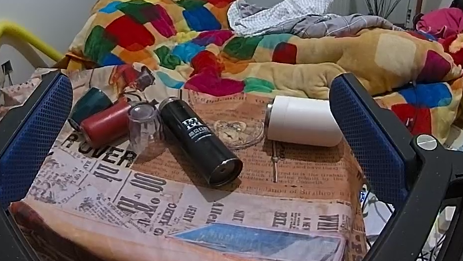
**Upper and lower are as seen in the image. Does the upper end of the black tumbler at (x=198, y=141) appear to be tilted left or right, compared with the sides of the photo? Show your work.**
Ends: upper (x=165, y=99); lower (x=231, y=181)
Result: left

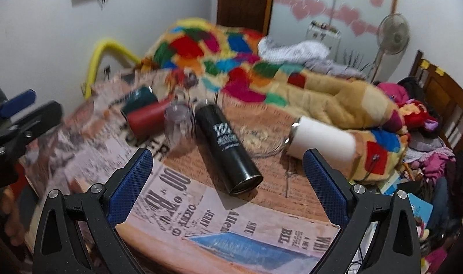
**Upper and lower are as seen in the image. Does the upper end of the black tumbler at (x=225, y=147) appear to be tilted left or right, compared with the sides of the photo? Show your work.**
Ends: upper (x=202, y=102); lower (x=248, y=191)
Result: left

